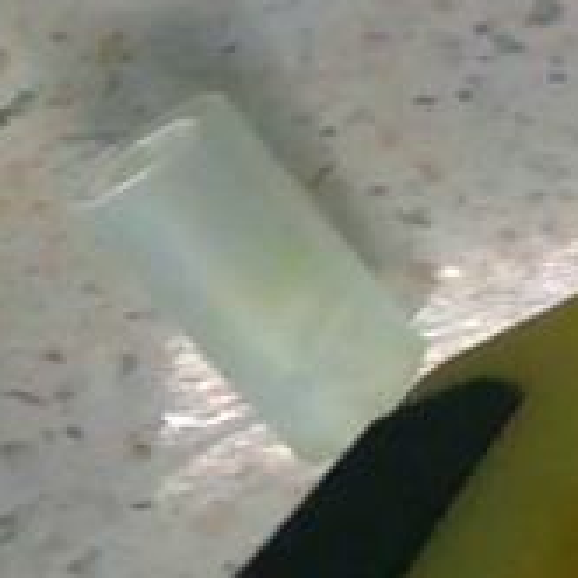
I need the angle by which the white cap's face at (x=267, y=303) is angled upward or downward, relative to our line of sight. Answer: 40° down
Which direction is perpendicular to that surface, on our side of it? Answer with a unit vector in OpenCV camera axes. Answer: x=-0.08, y=0.63, z=-0.77
